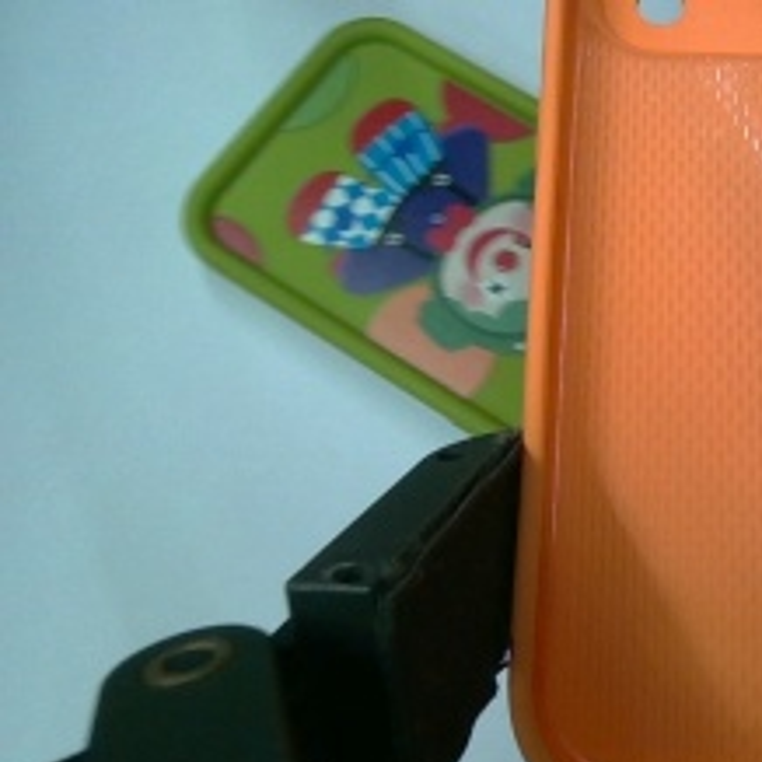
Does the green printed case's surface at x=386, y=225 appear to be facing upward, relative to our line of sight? Yes.
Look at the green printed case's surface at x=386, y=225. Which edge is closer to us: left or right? The right edge.
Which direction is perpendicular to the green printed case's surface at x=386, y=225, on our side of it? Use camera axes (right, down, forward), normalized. (-0.40, -0.28, -0.87)
